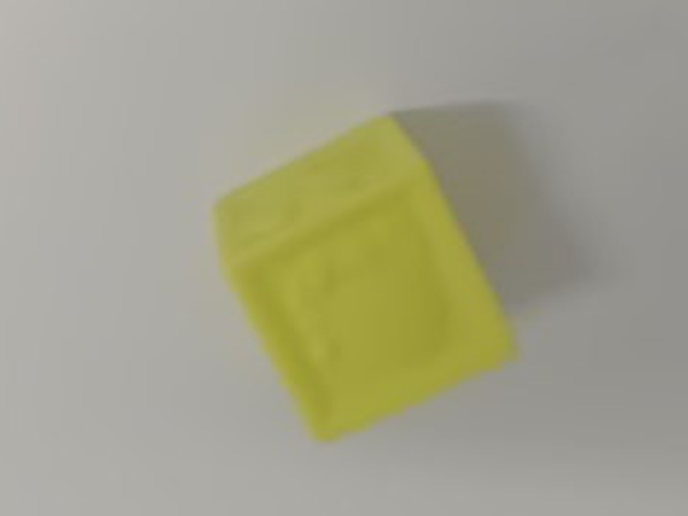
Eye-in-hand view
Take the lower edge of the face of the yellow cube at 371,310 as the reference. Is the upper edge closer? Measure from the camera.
Yes.
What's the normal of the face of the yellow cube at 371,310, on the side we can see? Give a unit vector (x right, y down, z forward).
x=0.08, y=0.27, z=-0.96
